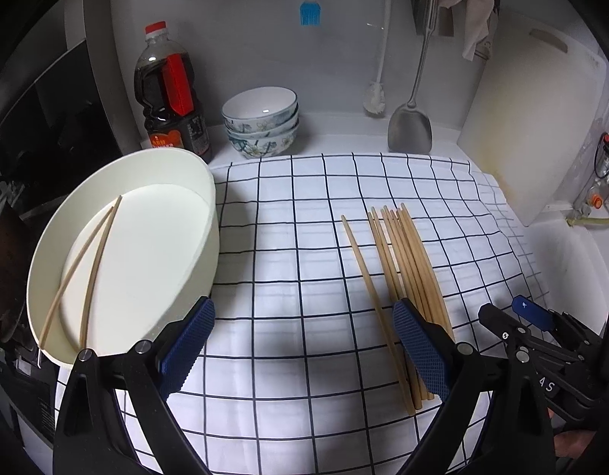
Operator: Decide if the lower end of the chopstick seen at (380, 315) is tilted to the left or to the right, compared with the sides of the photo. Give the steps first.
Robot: Ends: lower (412, 415); upper (341, 215)
Result: right
